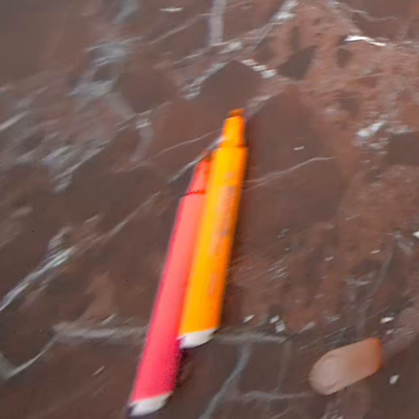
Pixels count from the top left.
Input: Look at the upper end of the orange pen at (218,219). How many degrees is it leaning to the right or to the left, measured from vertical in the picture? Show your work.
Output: Ends: upper (239,110); lower (195,346)
Result: Right by 10 degrees.
